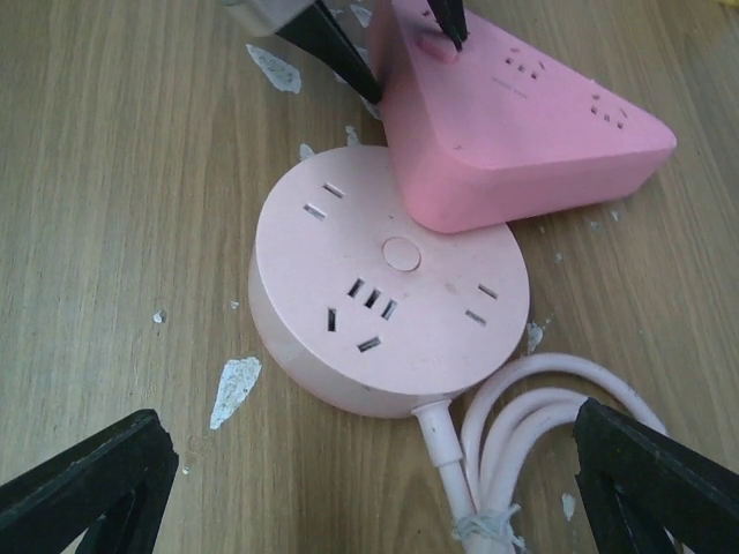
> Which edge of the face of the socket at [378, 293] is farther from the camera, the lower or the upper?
The upper edge
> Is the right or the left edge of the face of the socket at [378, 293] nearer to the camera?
The left edge
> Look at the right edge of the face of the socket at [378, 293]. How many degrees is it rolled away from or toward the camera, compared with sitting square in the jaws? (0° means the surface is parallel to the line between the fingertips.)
13 deg away from the camera
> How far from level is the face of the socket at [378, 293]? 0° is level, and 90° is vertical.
5 deg
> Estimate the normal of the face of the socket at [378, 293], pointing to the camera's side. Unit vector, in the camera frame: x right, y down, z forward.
x=0.22, y=-0.40, z=-0.89
